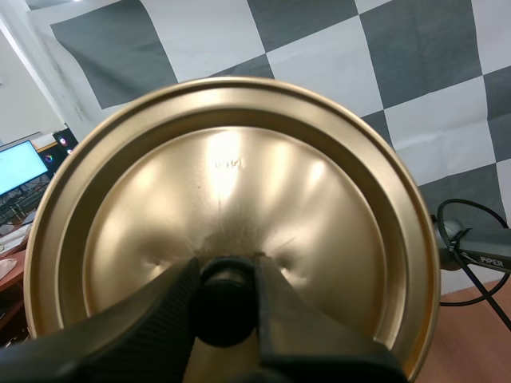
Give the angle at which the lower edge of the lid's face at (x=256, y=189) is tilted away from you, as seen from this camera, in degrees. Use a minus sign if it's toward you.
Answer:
-4
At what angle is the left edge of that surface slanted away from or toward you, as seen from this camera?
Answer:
Toward me by 1 deg
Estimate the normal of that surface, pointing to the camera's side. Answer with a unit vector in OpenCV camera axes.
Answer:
(0.01, -0.07, -1.00)
